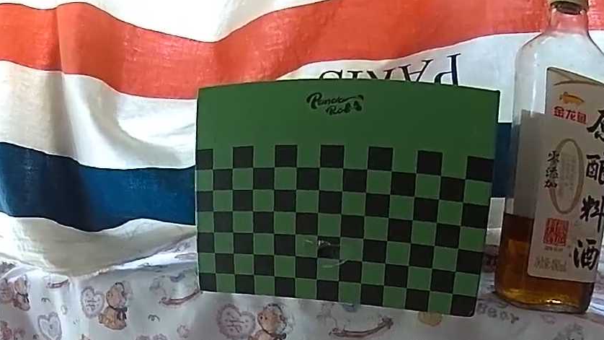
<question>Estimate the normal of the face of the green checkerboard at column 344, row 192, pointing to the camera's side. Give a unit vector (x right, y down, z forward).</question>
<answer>x=-0.28, y=0.02, z=-0.96</answer>
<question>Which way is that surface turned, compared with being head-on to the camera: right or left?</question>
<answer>Left.</answer>
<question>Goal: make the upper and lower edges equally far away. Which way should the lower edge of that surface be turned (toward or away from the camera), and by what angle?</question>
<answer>Turn it toward the camera by 4°.</answer>
